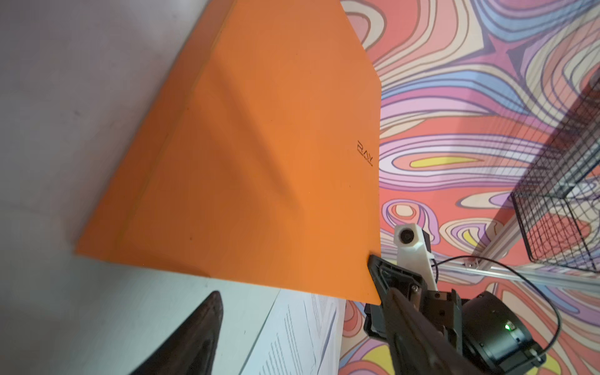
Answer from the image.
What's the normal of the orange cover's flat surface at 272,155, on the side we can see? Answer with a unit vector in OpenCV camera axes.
[0.74, -0.09, -0.66]

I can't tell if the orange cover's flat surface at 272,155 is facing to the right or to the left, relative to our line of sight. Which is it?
To the right

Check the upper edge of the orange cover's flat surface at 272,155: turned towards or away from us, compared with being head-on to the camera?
Away from us

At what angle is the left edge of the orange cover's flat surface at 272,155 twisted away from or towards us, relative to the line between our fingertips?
Towards us by 48 deg

